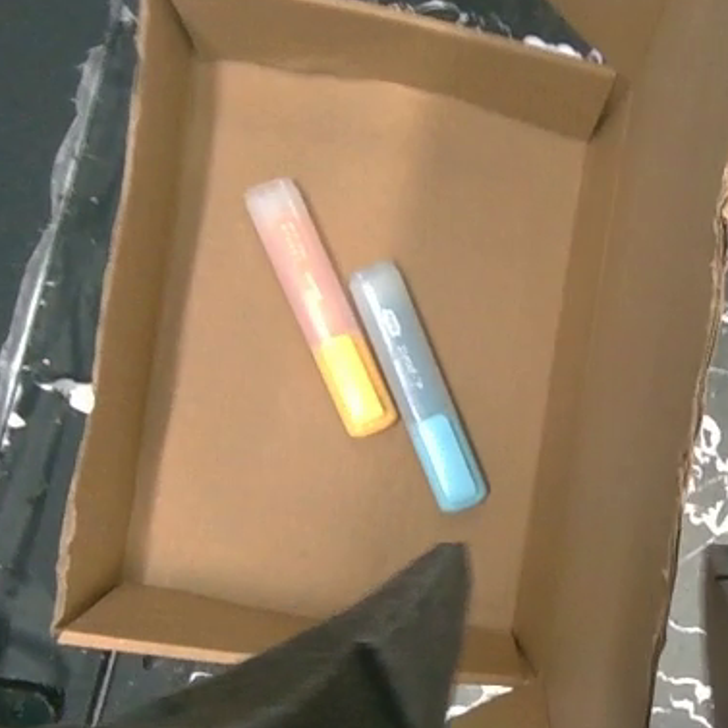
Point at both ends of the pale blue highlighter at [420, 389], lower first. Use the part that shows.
[466, 509] and [372, 264]
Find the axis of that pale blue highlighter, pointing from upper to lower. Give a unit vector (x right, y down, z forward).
[0.33, 0.92, -0.19]
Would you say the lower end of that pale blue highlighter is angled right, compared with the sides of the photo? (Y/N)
Y
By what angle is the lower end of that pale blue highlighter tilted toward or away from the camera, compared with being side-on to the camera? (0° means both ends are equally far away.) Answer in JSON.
{"direction": "toward", "degrees": 8}
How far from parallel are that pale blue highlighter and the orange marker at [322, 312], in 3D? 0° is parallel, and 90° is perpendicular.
6 deg
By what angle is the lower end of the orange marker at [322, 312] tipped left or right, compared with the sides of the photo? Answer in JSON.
{"direction": "right", "degrees": 24}
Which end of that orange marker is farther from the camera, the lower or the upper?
upper
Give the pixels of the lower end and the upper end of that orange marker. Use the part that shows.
[376, 431] and [263, 183]
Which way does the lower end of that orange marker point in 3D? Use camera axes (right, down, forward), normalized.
[0.39, 0.92, -0.10]
